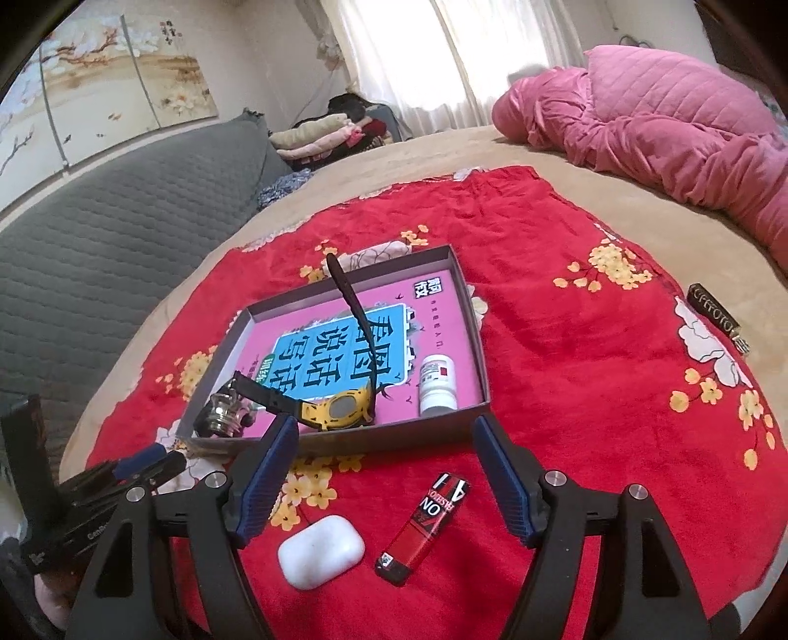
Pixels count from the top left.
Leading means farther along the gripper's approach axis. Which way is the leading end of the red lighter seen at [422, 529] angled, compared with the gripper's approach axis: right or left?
Right.
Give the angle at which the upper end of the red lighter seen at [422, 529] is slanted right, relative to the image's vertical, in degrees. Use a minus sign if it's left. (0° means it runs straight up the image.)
33
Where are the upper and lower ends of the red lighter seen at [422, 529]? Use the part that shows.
[455, 475] and [386, 581]
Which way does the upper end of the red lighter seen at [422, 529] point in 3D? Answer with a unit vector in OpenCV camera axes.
[0.53, -0.61, 0.58]
